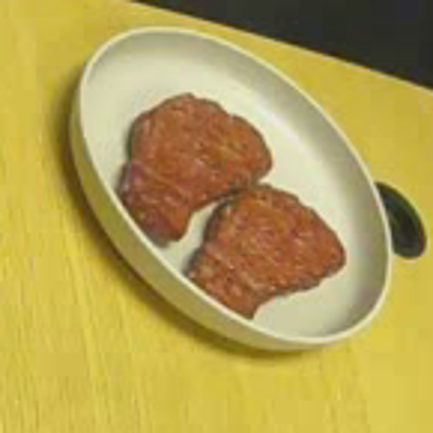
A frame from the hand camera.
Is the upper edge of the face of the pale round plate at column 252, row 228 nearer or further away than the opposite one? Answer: further away
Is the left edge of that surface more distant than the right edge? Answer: no
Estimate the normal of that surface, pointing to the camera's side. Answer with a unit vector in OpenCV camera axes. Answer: (0.59, -0.50, -0.64)
